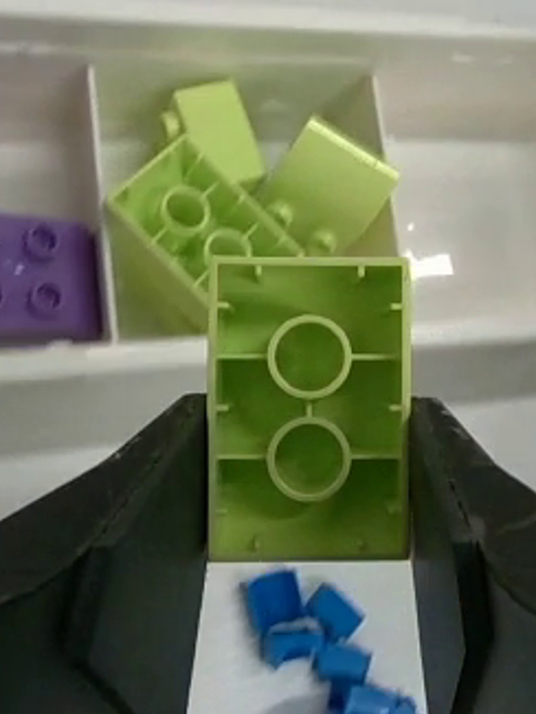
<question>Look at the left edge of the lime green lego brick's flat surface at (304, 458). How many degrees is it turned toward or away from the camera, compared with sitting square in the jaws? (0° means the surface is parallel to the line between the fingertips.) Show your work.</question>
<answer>Normal (right, down, forward): x=-0.09, y=-0.02, z=-1.00
Line between the fingertips: x=0.99, y=-0.01, z=-0.11
Result: Toward by 1 degree</answer>
